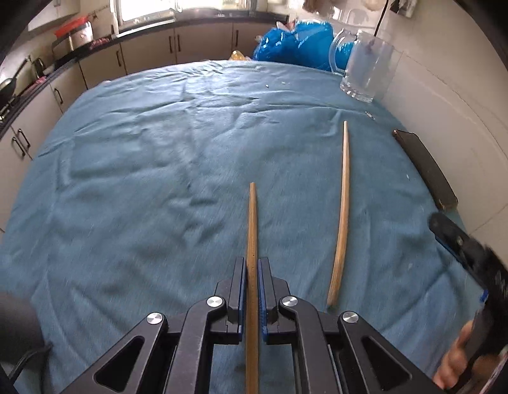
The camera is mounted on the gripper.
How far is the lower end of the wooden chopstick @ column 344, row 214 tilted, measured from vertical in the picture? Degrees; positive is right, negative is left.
-4

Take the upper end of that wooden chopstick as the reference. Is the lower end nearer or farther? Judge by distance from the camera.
Nearer.

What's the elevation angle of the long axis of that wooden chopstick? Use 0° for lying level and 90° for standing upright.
0°.

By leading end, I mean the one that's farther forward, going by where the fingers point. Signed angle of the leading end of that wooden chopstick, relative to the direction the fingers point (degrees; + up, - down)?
44

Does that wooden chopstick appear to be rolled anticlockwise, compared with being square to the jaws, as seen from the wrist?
No.

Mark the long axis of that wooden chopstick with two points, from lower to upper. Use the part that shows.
column 330, row 306 and column 343, row 121

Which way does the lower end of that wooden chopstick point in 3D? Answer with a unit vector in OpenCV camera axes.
[-0.31, 0.77, -0.56]

